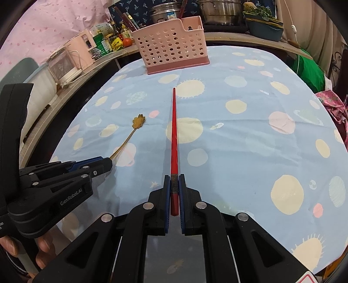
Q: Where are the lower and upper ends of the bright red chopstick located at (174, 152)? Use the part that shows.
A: (174, 216) and (174, 87)
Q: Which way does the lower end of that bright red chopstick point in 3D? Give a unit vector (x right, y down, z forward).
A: (0.00, 0.71, -0.70)
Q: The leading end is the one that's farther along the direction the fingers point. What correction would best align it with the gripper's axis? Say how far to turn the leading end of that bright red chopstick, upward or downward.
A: turn it down by 32°
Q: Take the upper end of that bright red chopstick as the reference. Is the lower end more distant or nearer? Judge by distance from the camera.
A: nearer
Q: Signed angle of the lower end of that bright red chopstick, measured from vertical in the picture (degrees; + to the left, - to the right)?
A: 0
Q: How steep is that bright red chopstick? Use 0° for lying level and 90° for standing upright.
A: 6°
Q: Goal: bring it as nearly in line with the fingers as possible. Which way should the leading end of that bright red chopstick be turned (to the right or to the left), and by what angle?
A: 0°
